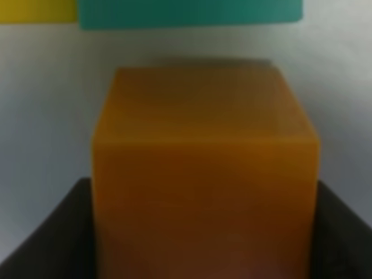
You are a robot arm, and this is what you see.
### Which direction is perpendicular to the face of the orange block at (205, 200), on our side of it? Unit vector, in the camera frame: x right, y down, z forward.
x=0.04, y=0.40, z=-0.92

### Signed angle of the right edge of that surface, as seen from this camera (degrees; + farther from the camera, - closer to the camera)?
5

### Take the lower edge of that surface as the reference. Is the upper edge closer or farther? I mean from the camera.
closer

